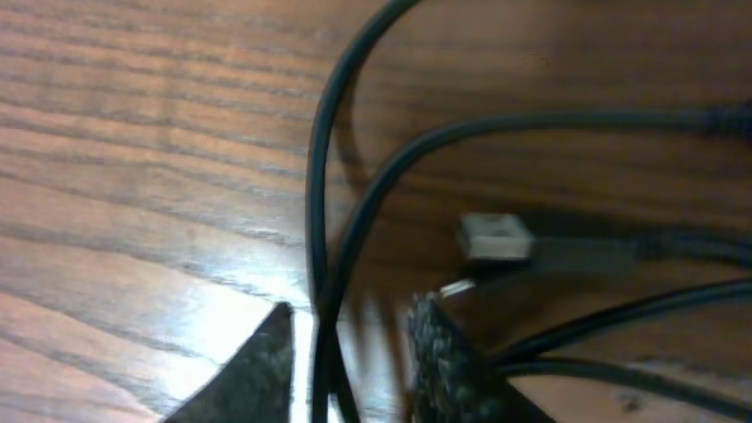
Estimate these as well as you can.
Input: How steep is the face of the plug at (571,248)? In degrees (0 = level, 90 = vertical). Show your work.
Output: Normal (right, down, forward): [-0.04, 0.12, -0.99]
Up: [-0.05, 0.13, -0.99]
Result: 1 degree
